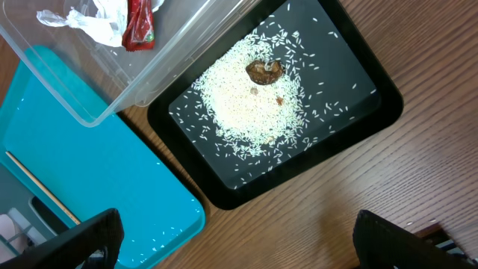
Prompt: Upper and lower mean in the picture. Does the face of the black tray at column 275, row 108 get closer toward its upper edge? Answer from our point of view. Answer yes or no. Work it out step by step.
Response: Normal (right, down, forward): (-0.26, 0.33, -0.91)
Result: Yes

